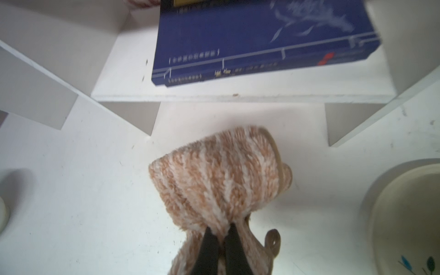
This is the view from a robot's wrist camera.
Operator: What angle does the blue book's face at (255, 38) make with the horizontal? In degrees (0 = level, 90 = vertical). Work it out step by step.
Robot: Normal (right, down, forward): [-0.19, -0.31, -0.93]
Up: [-0.19, -0.35, -0.92]
Result: 2°
